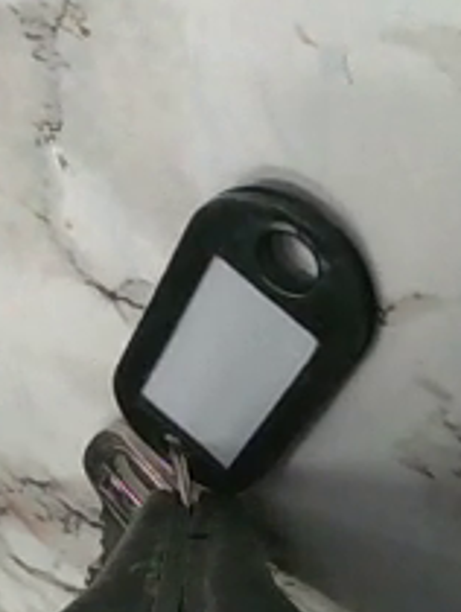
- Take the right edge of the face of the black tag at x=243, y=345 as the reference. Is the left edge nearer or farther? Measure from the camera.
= farther
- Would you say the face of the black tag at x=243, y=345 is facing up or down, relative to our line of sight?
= down
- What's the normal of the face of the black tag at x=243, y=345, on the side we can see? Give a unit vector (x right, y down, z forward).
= (-0.64, 0.45, -0.62)
